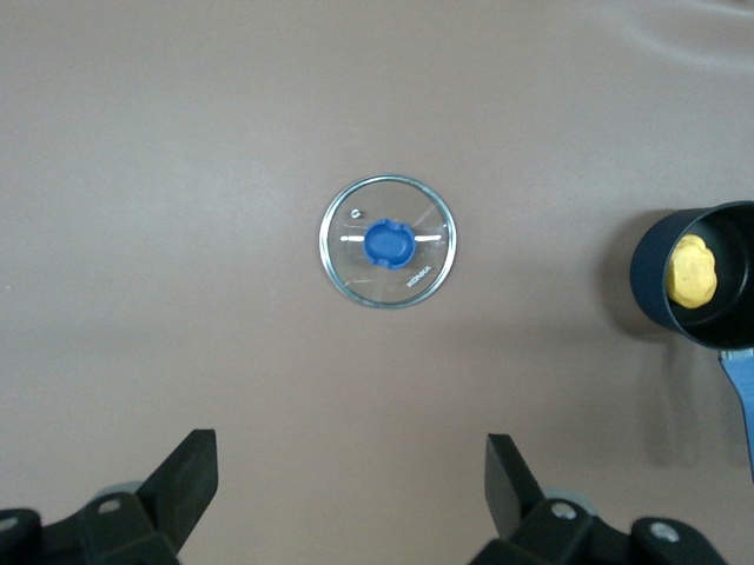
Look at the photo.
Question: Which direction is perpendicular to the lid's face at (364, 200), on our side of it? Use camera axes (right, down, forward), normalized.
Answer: (-0.01, 0.11, -0.99)

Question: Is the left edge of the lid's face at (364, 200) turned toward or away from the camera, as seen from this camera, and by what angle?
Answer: 2° away

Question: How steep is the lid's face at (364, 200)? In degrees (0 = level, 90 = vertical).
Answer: 0°

